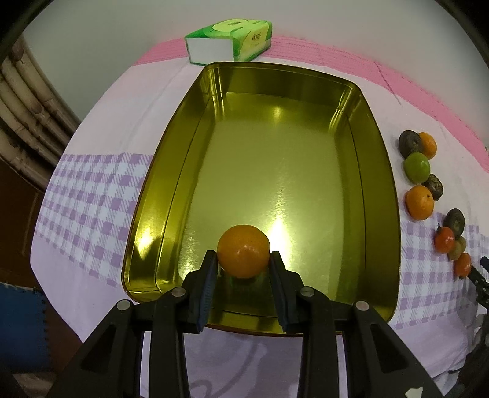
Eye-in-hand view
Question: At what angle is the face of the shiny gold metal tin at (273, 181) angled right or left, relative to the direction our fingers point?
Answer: 3° left

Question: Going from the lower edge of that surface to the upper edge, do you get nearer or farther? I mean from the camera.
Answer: farther

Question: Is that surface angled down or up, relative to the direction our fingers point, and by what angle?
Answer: 35° up

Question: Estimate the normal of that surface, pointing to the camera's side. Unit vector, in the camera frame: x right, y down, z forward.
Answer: [-0.02, -0.37, -0.93]

